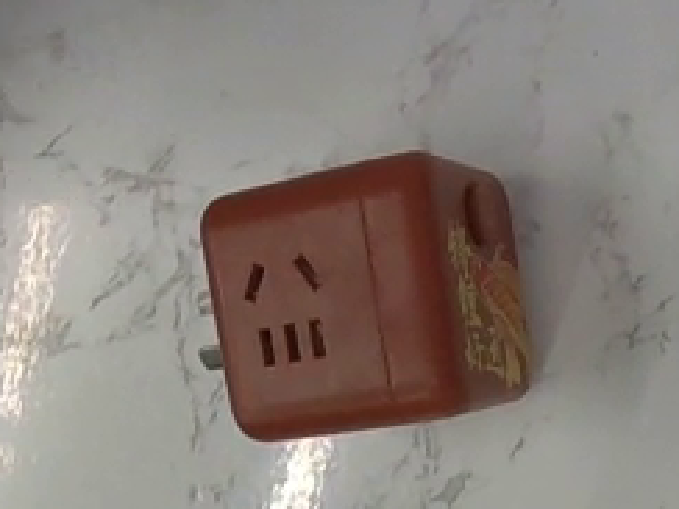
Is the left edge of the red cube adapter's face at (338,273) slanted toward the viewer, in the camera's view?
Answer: No.
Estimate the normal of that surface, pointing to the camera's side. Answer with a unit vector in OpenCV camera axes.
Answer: x=-0.46, y=0.00, z=-0.89
